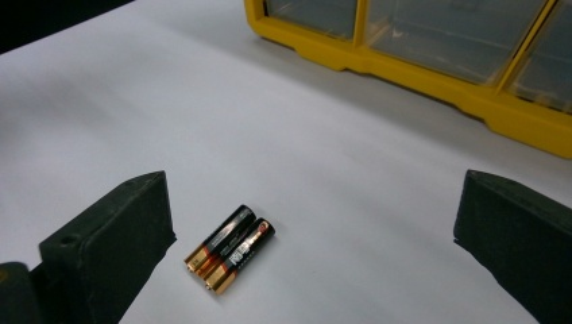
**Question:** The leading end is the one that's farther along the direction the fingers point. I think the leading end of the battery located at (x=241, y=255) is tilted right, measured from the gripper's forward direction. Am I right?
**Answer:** Yep

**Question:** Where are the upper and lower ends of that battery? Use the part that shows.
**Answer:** (x=269, y=222) and (x=210, y=291)

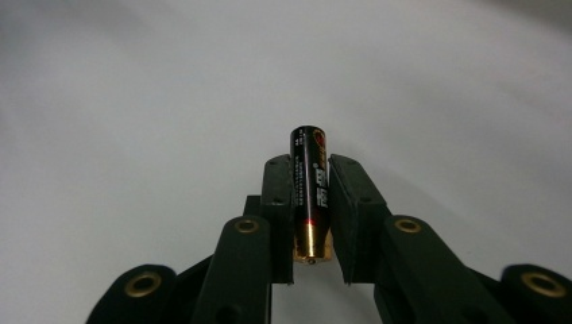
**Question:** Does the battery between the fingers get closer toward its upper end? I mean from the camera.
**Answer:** Nope

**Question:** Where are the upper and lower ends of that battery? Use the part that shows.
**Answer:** (x=307, y=126) and (x=313, y=263)

